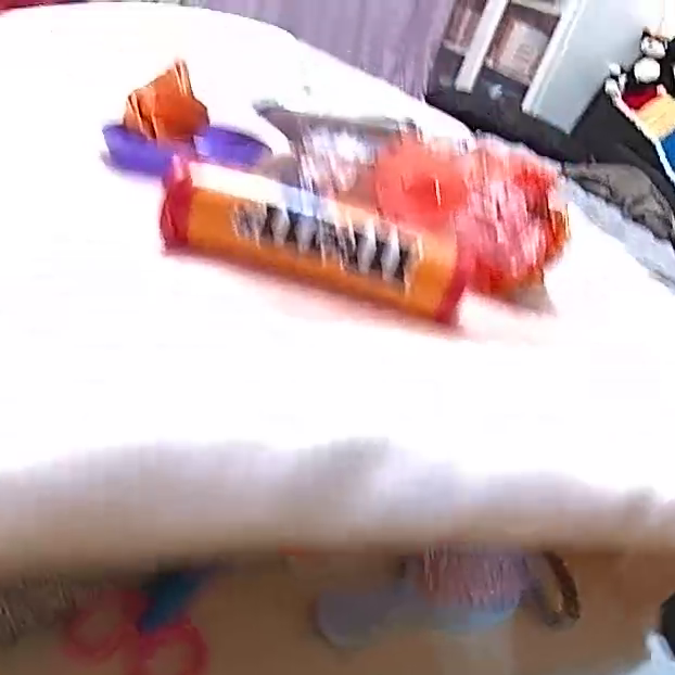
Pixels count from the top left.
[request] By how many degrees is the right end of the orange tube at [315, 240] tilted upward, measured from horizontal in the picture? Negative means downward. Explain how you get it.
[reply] Ends: right [465, 297]; left [159, 199]
Result: -18
